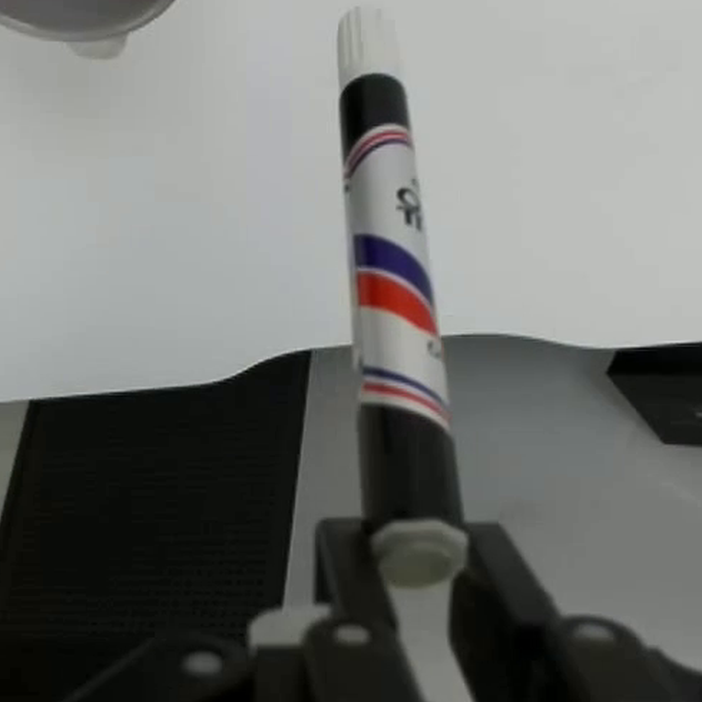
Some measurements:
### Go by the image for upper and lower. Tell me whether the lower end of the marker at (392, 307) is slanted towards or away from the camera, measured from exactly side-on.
towards the camera

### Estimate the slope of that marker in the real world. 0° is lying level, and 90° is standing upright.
80°

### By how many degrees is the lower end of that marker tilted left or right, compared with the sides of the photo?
right by 6°

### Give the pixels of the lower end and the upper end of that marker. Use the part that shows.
(421, 586) and (361, 7)

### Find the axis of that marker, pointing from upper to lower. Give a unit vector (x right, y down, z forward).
x=0.06, y=0.76, z=-0.65

